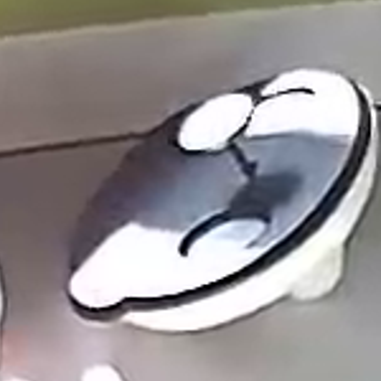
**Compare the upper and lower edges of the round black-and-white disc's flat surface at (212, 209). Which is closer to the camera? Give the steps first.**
Normal (right, down, forward): (-0.45, -0.76, -0.47)
Result: Lower.

